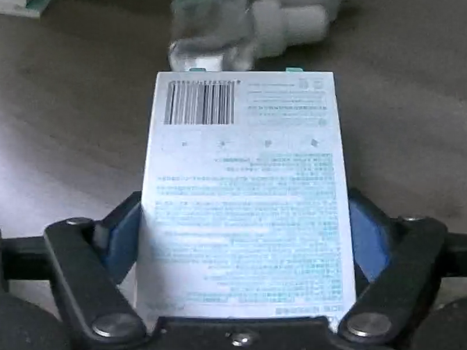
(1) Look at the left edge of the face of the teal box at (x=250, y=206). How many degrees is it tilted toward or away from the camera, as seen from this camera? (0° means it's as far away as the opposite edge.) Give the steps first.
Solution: Normal (right, down, forward): x=-0.03, y=-0.39, z=-0.92
Result: 0 degrees
